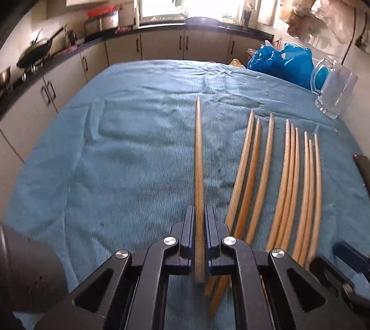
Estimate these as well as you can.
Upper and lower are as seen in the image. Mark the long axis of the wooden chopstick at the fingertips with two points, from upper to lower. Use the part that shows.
x=198, y=96 and x=200, y=282
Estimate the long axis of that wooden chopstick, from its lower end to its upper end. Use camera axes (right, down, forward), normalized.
x=0.04, y=-0.80, z=0.60
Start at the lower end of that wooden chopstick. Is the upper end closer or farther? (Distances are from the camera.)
Farther
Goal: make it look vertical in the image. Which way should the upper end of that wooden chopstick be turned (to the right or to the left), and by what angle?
Turn it 1° right
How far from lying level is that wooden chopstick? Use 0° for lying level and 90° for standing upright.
1°
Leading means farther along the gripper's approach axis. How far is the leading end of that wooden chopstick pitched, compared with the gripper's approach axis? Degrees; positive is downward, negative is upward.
-40
